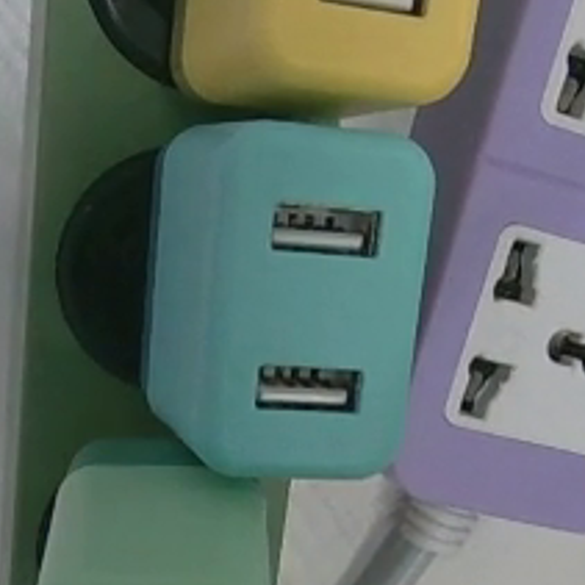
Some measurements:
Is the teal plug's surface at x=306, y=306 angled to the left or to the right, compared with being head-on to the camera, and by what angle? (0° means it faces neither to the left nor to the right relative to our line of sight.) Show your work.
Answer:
Normal (right, down, forward): (0.27, 0.10, -0.96)
Result: 16° right
